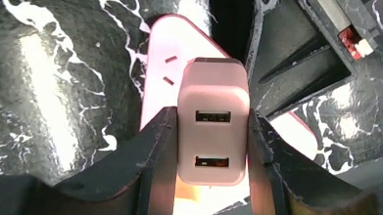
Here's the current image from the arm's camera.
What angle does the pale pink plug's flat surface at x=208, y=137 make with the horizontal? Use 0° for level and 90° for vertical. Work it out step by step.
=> Normal (right, down, forward): (-0.07, 0.43, -0.90)
Up: (0.18, 0.24, -0.95)
Result: 18°
